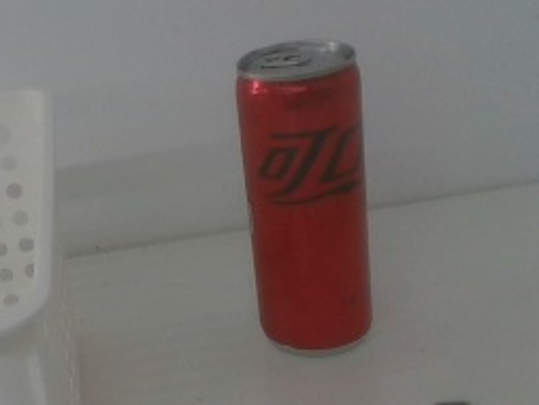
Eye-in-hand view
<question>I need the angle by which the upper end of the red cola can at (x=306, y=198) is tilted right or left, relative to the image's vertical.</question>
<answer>5 deg left</answer>
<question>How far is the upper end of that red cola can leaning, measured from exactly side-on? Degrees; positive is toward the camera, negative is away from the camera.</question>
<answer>27</answer>
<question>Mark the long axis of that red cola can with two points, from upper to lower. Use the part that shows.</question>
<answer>(x=294, y=41) and (x=319, y=353)</answer>
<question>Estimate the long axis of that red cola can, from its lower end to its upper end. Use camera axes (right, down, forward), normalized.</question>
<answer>[-0.09, -0.89, -0.45]</answer>
